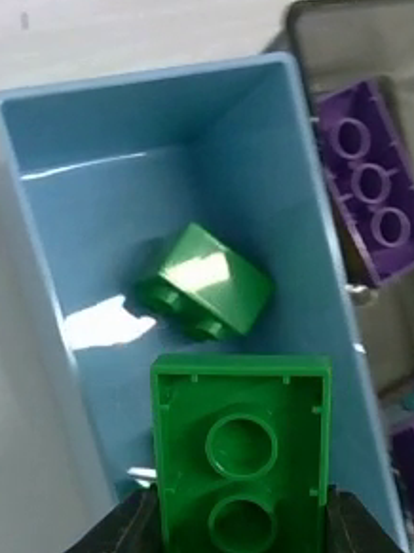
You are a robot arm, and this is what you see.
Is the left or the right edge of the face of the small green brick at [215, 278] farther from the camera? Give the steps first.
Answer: Normal (right, down, forward): [0.32, -0.09, -0.94]
Result: right
